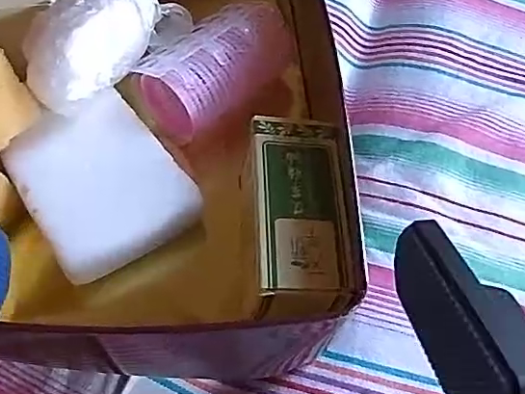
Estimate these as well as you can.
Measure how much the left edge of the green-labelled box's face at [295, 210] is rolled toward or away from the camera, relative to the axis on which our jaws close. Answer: Away by 2 degrees.
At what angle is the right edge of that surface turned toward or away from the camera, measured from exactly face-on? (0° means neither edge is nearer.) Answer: Away by 7 degrees.
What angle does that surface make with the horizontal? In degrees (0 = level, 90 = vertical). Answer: 2 degrees.
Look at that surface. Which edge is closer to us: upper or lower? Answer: Lower.
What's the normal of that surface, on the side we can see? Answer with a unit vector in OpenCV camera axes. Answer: (0.06, -0.53, -0.85)
